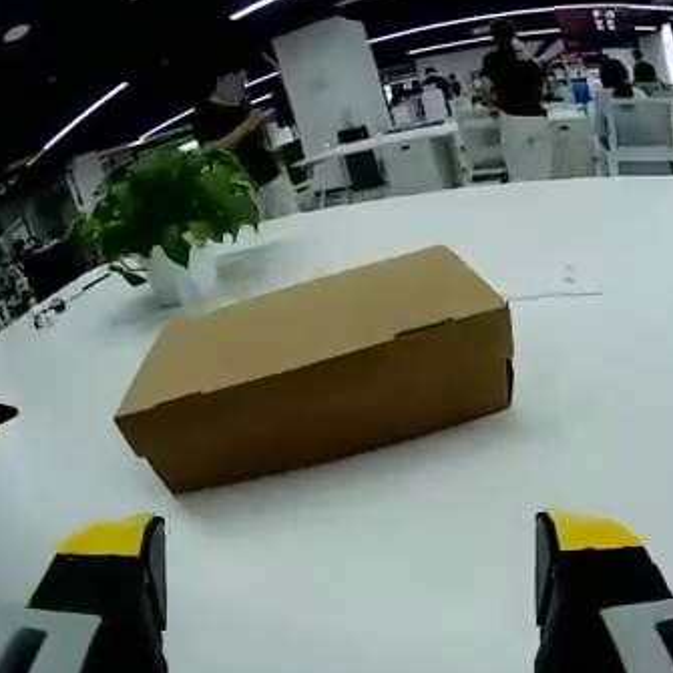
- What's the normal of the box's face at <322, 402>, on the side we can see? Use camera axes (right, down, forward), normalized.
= [0.08, 0.48, -0.87]
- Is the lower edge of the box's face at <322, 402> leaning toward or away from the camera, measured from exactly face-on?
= Away.
